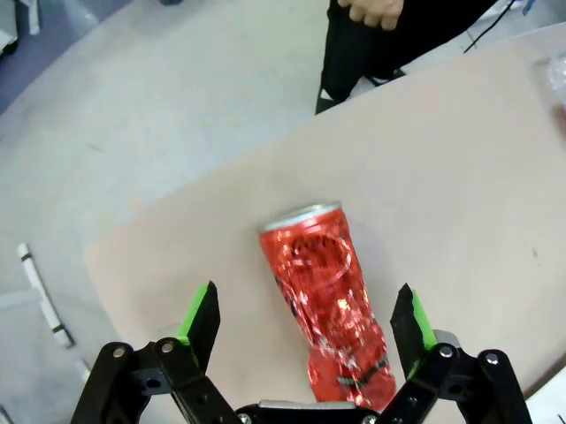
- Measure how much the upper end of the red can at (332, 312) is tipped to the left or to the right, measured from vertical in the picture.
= to the left by 19°
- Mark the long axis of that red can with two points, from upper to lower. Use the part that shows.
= (296, 210) and (366, 414)
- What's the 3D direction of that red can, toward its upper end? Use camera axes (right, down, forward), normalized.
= [-0.34, -0.94, -0.05]
